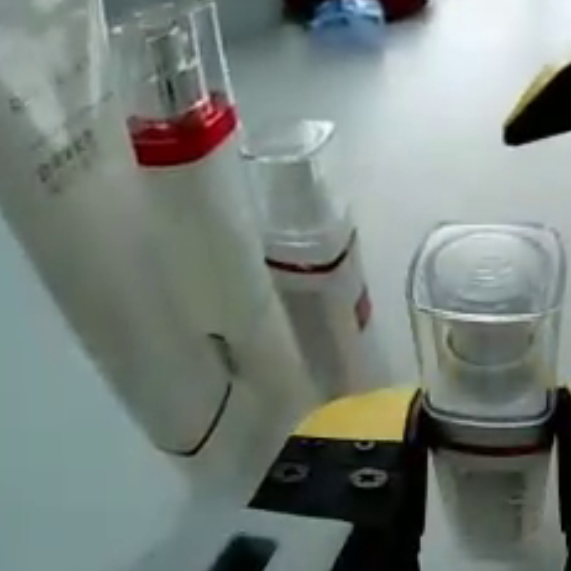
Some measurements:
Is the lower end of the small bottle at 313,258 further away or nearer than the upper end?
further away
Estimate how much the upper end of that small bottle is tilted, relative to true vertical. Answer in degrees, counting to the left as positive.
2
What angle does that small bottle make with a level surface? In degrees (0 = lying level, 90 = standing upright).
83°
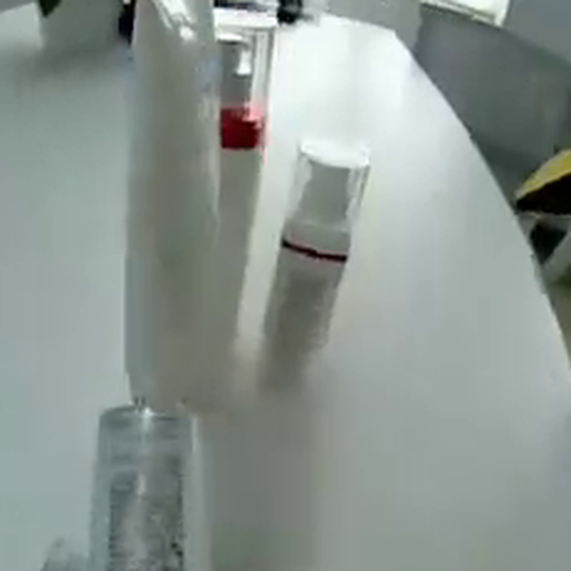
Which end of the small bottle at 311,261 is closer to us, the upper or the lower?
the upper end
